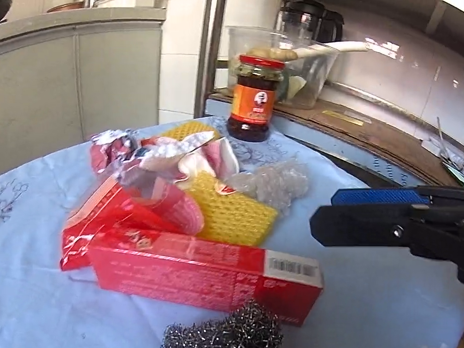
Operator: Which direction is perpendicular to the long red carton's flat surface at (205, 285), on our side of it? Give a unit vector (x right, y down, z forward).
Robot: [-0.14, 0.41, -0.90]
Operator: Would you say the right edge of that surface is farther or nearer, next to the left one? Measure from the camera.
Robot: nearer
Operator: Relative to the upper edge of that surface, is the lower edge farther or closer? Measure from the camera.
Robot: farther
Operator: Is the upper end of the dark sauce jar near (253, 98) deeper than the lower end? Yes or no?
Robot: no
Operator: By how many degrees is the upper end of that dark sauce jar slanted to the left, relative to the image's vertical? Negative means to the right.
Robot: -11
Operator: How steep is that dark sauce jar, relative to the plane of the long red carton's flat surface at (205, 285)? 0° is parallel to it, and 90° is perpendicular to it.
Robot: 2 degrees
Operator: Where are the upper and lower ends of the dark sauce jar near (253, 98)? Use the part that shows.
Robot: (262, 57) and (245, 141)
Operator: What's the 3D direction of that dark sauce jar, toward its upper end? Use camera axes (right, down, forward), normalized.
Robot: [0.14, -0.88, -0.45]
